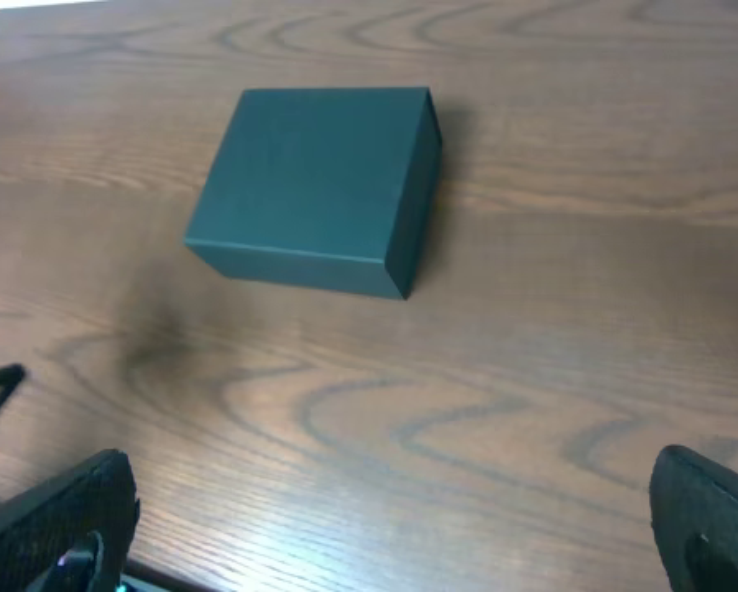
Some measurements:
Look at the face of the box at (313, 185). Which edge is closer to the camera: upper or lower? The lower edge
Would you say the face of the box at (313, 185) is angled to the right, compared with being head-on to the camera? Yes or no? No
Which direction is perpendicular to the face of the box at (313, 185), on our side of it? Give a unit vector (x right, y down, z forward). (-0.29, -0.37, -0.88)
